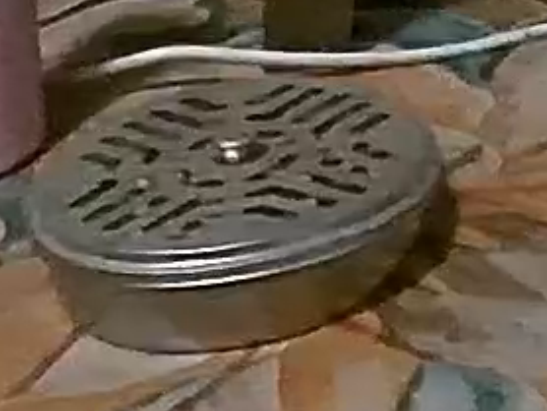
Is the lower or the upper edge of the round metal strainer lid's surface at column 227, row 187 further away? The upper edge.
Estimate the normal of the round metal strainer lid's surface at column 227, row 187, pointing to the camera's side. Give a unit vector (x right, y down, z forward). [-0.05, -0.86, -0.50]
